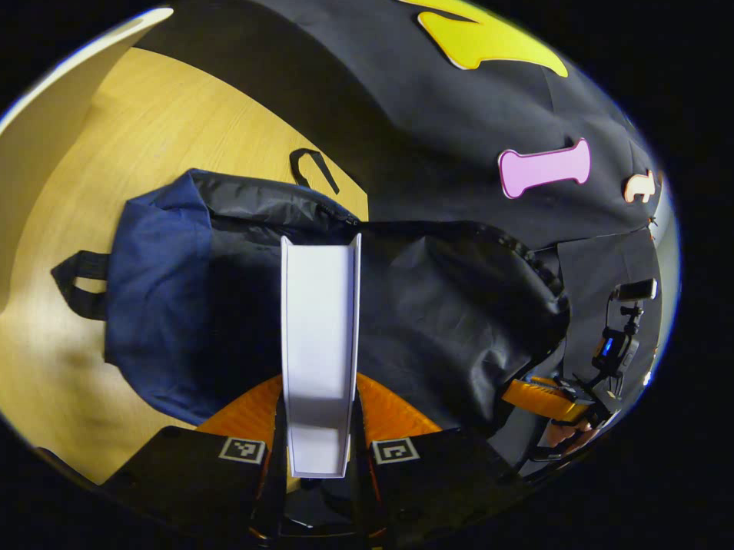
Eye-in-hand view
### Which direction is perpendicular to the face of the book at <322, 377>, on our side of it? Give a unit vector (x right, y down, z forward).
[0.17, -0.05, -0.98]

